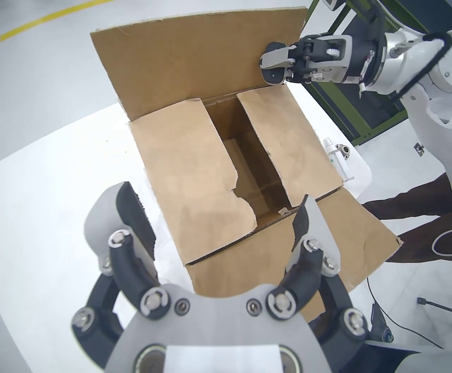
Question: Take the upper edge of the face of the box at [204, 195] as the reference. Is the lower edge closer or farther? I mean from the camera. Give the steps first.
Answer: Normal (right, down, forward): [0.18, -0.27, -0.95]
Result: closer

